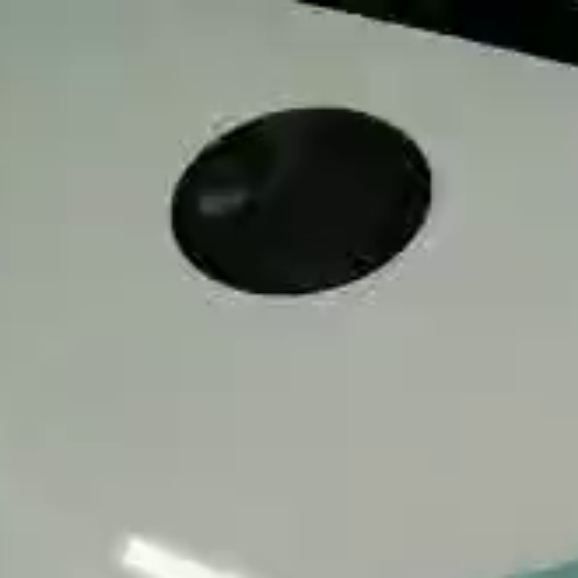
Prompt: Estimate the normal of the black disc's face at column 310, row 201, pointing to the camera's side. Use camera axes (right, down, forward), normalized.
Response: (-0.30, -0.74, -0.60)

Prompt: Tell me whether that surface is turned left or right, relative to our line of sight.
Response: Left

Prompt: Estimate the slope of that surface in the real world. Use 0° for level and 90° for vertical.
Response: 1°

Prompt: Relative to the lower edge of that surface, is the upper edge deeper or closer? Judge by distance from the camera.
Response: Deeper

